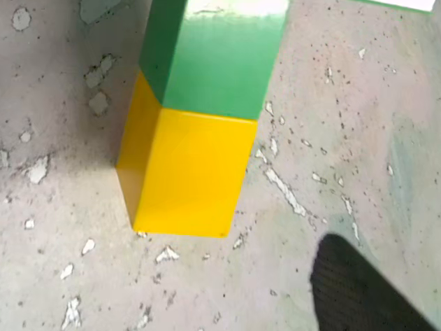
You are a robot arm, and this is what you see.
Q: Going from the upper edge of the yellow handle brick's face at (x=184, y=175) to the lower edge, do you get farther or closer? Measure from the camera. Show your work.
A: Normal (right, down, forward): x=0.35, y=0.54, z=-0.77
Result: Farther
